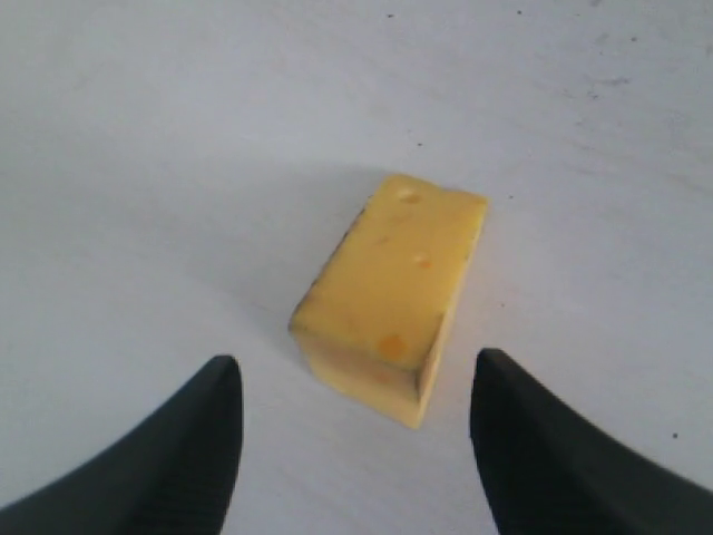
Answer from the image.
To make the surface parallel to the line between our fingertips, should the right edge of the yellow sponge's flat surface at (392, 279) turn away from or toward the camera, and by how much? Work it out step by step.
Normal (right, down, forward): (0.07, -0.62, -0.78)
Line between the fingertips: (1.00, 0.02, 0.02)
Result: Turn it toward the camera by 2°
